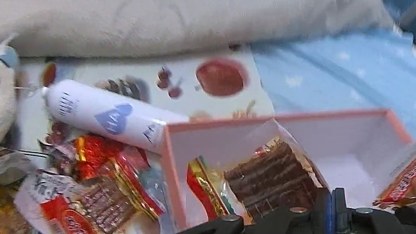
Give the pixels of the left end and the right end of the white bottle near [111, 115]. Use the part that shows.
[42, 90] and [183, 139]
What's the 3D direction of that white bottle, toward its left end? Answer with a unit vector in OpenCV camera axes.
x=-0.96, y=-0.29, z=0.00
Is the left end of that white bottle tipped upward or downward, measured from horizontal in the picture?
up
